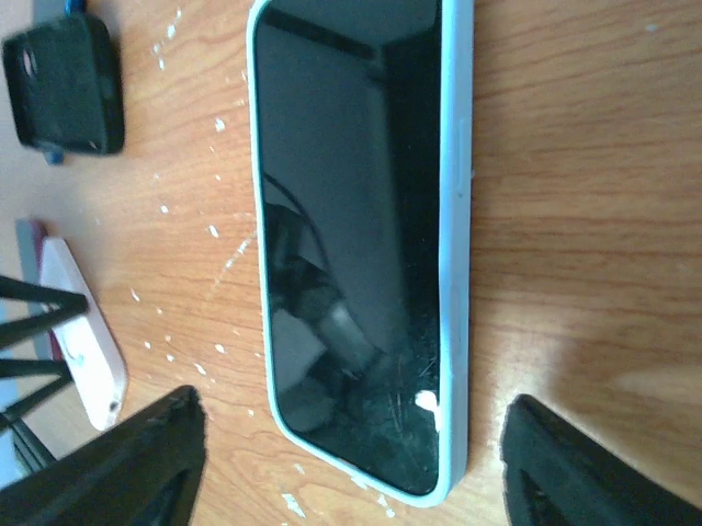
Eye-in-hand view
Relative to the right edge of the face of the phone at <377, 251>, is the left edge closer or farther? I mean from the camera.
Farther
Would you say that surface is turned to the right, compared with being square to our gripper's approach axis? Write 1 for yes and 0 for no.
0
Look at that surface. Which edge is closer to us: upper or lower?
The upper edge
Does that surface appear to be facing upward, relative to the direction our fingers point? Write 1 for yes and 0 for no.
1
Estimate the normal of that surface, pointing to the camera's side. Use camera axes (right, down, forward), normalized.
[-0.67, 0.13, -0.73]
